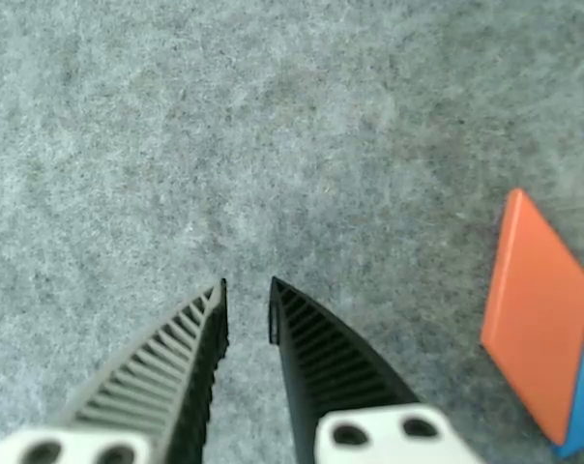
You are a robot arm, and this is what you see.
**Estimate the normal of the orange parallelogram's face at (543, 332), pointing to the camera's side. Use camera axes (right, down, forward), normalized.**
[-0.16, -0.04, -0.99]

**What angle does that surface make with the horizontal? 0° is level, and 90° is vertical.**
1 degree.

